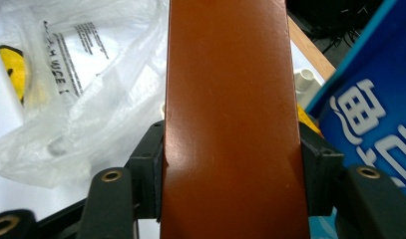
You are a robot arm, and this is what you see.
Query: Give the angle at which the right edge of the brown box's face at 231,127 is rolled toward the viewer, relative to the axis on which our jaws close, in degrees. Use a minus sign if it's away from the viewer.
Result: -1
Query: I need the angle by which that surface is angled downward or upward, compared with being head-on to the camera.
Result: 9° upward
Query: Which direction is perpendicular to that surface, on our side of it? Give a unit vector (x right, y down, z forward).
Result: [-0.01, -0.19, -0.98]
